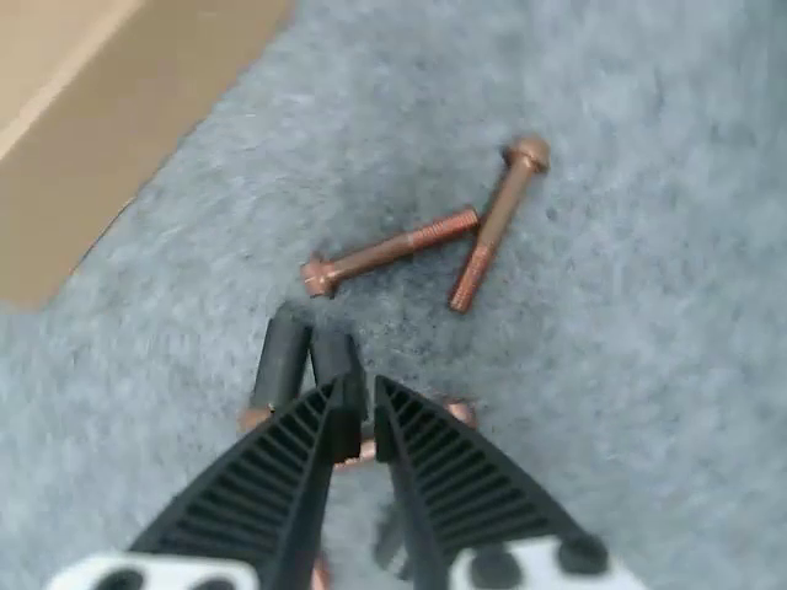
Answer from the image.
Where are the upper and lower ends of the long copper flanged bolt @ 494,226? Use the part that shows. 537,135 and 455,310
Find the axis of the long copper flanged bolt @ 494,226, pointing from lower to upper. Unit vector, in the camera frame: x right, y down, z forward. [0.42, -0.90, 0.05]
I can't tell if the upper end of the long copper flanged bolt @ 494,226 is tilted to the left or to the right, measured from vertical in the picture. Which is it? right
